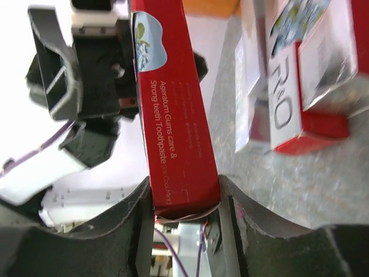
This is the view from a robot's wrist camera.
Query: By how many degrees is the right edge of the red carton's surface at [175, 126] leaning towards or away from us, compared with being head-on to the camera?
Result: 6 degrees away
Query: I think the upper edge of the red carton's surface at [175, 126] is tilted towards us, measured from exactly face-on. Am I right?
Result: No
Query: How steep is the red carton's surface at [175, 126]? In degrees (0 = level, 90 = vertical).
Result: 88 degrees
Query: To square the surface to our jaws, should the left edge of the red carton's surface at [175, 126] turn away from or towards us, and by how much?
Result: Turn it 9 degrees away from us
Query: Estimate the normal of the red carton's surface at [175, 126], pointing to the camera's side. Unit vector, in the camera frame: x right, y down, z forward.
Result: [0.13, -0.37, -0.92]
